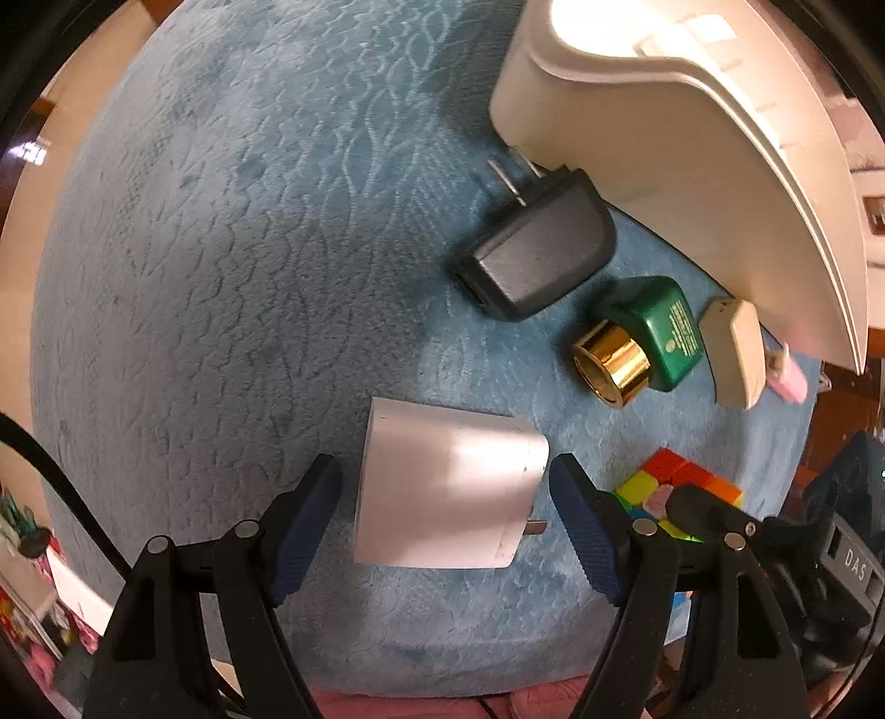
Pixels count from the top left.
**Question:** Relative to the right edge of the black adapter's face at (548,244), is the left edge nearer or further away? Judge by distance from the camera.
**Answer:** Nearer

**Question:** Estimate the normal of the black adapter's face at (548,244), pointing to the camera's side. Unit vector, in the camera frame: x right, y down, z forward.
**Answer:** [0.17, 0.18, -0.97]

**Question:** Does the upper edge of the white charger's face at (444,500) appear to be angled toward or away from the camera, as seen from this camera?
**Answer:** Toward

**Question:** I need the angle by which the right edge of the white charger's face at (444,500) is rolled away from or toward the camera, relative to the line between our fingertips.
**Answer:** 10 deg away

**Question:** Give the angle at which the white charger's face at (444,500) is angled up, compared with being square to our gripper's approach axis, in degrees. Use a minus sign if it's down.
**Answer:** 7

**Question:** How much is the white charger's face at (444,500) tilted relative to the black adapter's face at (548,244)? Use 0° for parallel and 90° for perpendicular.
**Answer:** 4 deg

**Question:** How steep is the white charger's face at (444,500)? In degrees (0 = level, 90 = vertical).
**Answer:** 0 deg

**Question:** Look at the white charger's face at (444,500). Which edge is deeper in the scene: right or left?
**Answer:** Right

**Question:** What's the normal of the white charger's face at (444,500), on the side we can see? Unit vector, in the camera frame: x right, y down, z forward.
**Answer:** [0.19, 0.12, -0.98]

